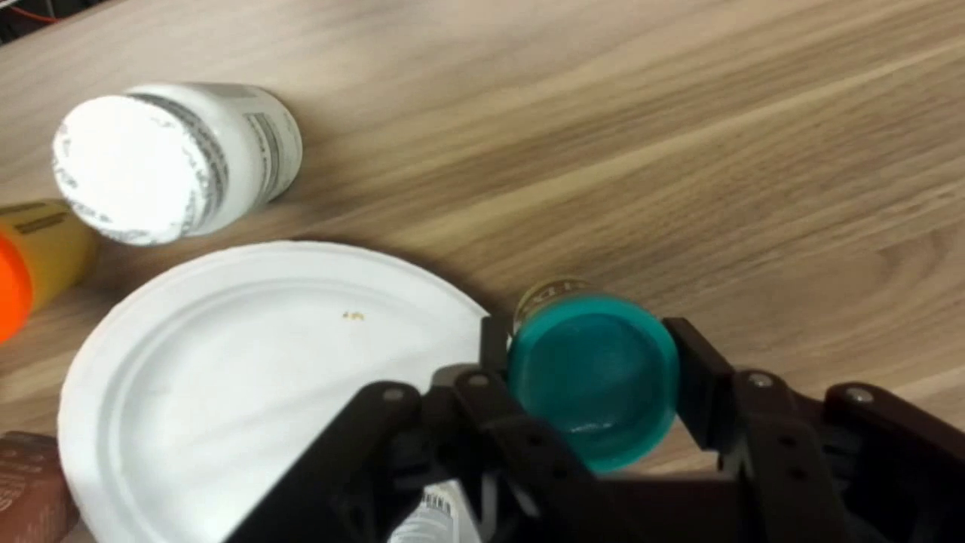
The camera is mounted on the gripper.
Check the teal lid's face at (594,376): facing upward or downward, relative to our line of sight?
Downward
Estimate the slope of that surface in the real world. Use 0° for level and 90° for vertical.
10 deg
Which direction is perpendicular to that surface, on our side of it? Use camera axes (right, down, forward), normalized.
[-0.03, 0.16, -0.99]
